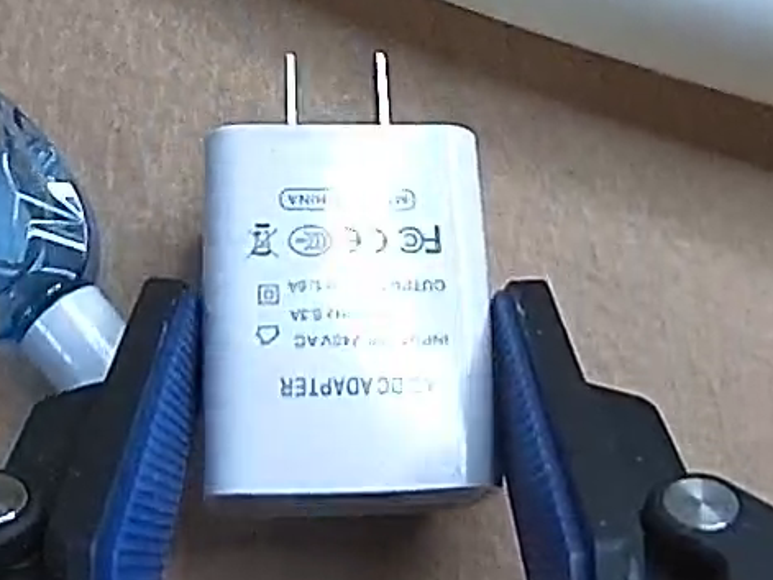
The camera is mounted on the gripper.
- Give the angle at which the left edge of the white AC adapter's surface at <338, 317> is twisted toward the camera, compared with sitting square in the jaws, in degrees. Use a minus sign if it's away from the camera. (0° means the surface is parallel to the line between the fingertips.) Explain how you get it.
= Normal (right, down, forward): [0.07, -0.28, -0.96]
Line between the fingertips: [1.00, 0.00, 0.05]
Result: 2
